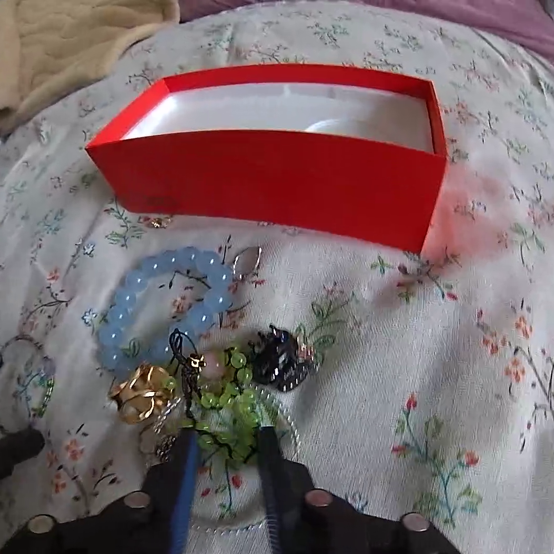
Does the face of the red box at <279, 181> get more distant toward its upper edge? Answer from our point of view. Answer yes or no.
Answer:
no
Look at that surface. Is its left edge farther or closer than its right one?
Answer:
farther
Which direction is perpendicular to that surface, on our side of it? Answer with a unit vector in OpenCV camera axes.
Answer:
x=-0.33, y=0.79, z=-0.53
